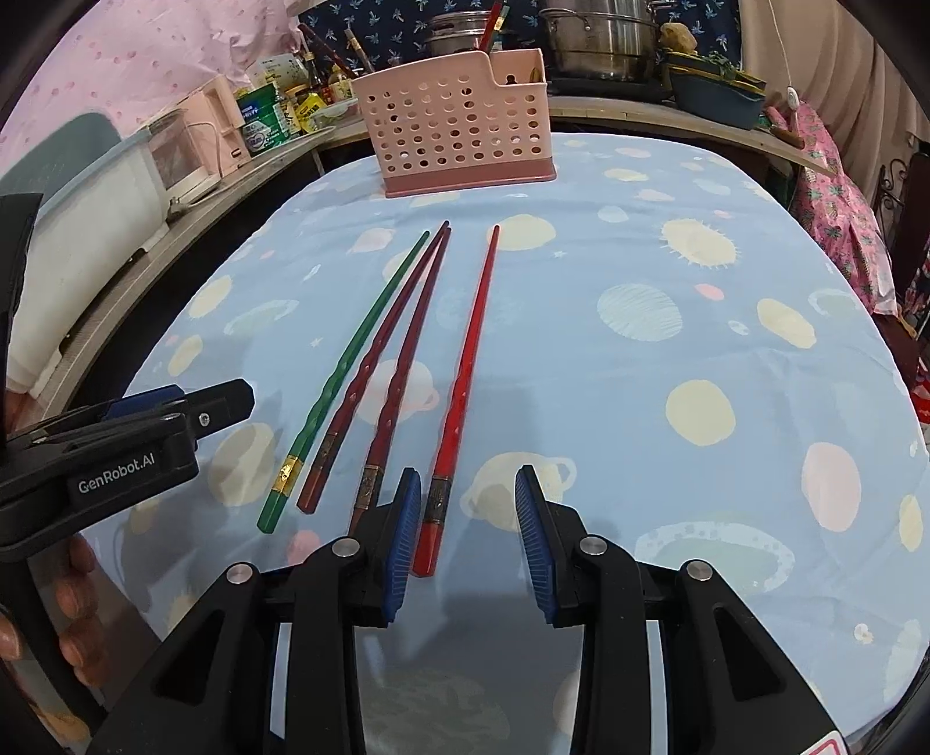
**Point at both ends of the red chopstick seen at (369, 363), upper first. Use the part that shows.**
(448, 220) and (302, 512)

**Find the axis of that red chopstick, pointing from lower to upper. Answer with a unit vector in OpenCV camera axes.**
x=0.24, y=-0.78, z=0.58

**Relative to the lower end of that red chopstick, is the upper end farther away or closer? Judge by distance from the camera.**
farther away

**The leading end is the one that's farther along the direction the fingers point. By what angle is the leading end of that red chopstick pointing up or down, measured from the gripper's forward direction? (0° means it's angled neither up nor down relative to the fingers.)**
up by 40 degrees

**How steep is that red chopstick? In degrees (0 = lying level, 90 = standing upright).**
0 degrees

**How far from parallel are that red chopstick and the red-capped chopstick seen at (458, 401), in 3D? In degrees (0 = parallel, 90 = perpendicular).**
4 degrees

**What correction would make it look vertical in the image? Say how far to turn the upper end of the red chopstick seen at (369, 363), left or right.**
turn it left by 27 degrees

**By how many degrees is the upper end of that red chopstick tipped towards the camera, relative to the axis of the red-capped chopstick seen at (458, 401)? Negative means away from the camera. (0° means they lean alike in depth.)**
3

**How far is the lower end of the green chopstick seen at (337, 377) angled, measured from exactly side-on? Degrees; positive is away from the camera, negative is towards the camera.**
-35

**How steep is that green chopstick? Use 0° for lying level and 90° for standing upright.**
0 degrees

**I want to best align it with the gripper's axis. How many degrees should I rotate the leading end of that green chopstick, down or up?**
turn it down by 40 degrees

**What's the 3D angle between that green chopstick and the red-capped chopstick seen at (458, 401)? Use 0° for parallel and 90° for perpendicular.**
5 degrees

